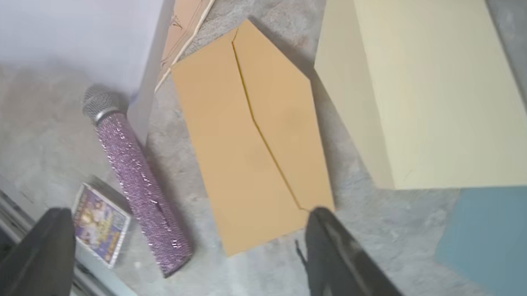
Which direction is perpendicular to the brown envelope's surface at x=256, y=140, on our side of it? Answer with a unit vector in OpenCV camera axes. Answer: x=-0.33, y=-0.08, z=-0.94
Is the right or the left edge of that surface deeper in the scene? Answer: The left edge.
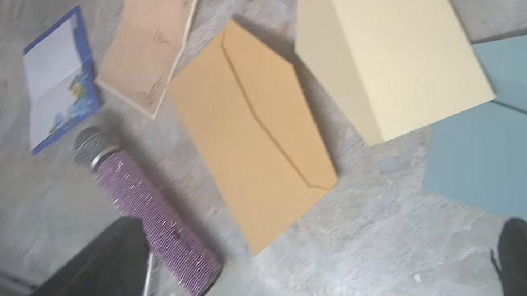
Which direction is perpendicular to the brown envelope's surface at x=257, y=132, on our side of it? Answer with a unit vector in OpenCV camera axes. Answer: x=-0.48, y=0.06, z=-0.88
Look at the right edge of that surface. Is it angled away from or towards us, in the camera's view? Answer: Towards us.
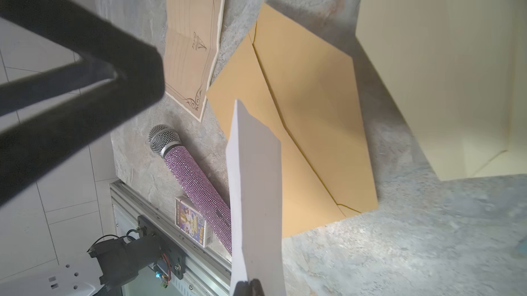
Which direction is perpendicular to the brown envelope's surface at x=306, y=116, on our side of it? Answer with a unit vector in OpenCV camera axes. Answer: x=-0.54, y=0.09, z=-0.84
